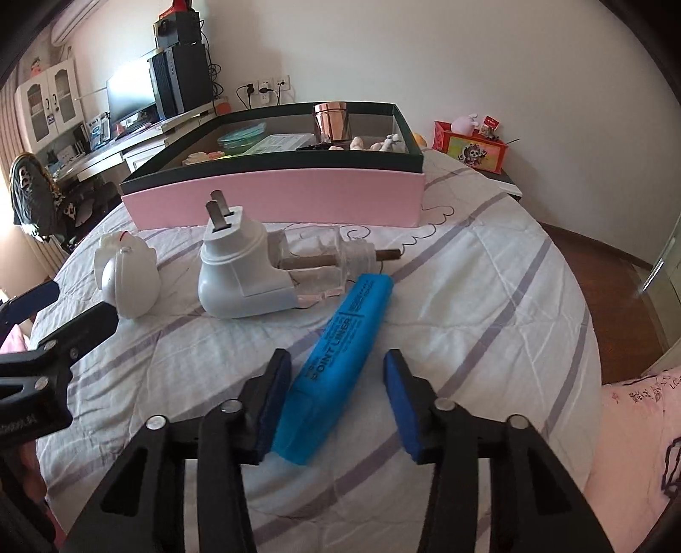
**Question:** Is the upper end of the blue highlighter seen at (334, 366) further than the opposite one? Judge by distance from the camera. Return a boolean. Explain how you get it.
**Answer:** Ends: upper (379, 271); lower (286, 459)
Axis, lower to upper (right, down, forward): (0.40, -0.68, 0.62)
Result: True

